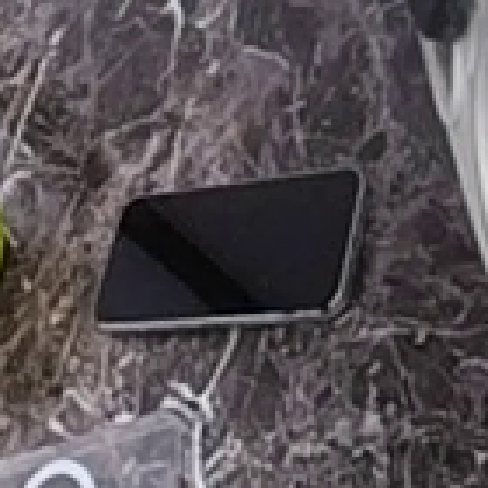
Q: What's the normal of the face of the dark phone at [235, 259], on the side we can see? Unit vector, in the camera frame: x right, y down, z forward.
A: (-0.56, -0.51, -0.65)
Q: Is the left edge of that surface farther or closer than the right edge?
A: Farther.
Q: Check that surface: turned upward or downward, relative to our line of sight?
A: Up.
